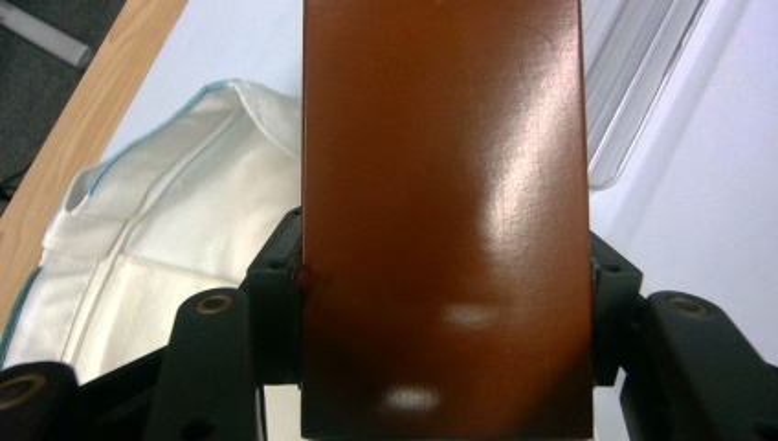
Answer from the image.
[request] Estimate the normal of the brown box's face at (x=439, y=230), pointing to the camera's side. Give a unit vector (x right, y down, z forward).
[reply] x=-0.06, y=-0.05, z=-1.00
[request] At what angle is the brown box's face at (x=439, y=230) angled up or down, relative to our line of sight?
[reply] 1 deg up
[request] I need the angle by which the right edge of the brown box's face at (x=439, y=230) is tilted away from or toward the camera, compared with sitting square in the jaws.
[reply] 3 deg toward the camera
